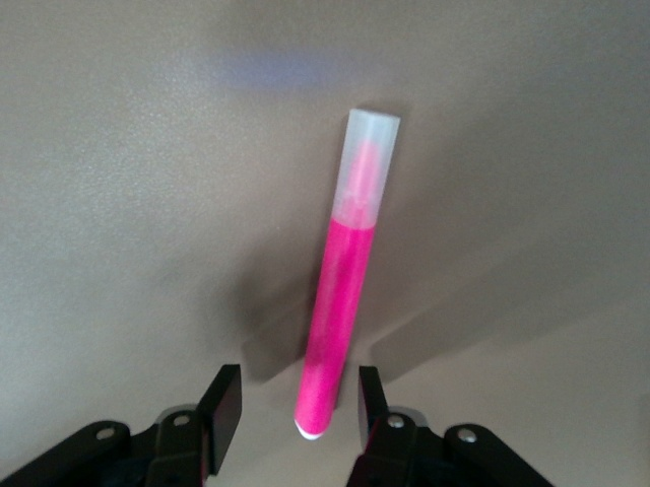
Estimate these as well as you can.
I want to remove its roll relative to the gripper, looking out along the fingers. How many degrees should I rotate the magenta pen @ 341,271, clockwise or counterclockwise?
Turn it CCW by 11°.
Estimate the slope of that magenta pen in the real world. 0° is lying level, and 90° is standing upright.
3°.
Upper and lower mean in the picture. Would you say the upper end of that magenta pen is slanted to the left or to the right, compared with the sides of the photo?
Right.
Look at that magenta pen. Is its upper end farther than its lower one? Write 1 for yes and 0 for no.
0
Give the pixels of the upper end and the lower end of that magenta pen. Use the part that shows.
374,112 and 307,438
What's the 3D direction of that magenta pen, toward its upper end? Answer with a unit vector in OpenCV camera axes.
[0.17, -0.92, -0.34]
